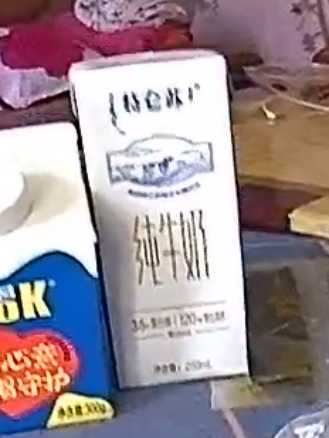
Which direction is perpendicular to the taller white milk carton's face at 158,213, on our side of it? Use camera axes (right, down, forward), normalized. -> [0.11, 0.25, -0.96]
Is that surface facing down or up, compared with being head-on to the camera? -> Down.
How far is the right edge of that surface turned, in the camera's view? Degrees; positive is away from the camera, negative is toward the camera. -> 6
